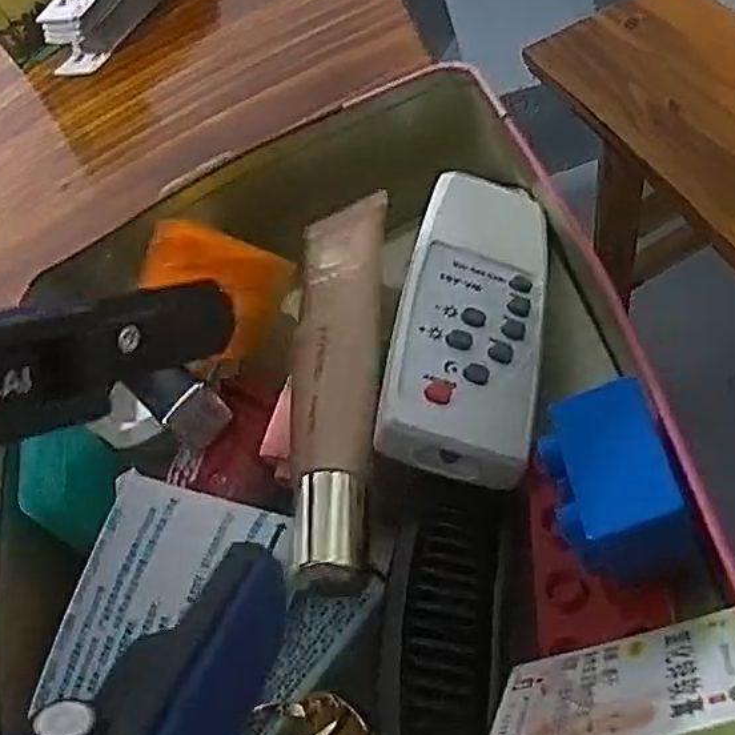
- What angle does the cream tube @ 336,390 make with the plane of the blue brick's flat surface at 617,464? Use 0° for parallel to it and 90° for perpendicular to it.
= 2°
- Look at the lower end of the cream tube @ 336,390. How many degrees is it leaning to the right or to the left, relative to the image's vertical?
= 4° left
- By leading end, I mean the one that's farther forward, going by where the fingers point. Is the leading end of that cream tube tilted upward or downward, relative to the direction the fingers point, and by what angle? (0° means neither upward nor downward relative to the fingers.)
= 36° up
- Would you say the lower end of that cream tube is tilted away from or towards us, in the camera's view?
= towards
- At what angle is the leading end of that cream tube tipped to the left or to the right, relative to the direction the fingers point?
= 6° left
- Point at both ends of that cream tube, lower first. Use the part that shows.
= 326,593 and 354,188
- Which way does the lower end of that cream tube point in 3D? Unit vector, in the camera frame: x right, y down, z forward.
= (-0.04, 0.79, -0.61)
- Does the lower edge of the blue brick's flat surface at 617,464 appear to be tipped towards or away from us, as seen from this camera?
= towards
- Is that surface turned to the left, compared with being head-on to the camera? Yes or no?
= yes
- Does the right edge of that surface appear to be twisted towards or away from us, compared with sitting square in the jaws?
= towards
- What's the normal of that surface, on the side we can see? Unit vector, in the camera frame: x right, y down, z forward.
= (-0.44, -0.53, -0.72)
